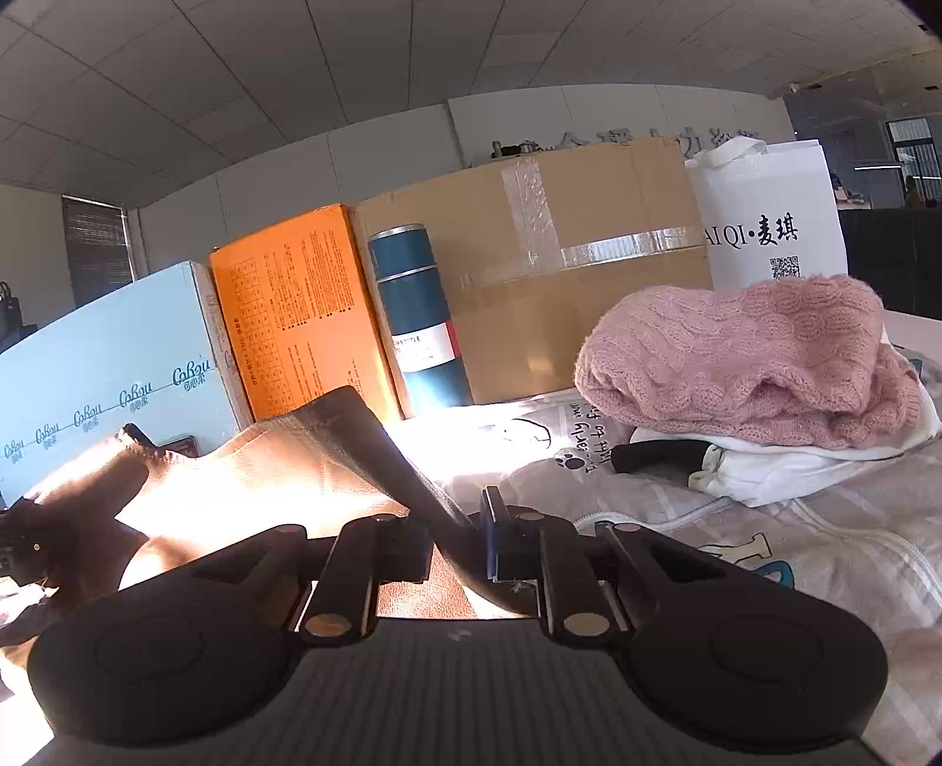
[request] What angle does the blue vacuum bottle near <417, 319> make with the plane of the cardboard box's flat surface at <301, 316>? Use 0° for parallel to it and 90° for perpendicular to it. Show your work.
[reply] Ends: upper <394, 228>; lower <440, 412>
Axis, lower to upper (right, down, forward): [-0.22, -0.95, -0.24]
Other normal: [-0.02, 0.23, -0.97]
Result: 1°.
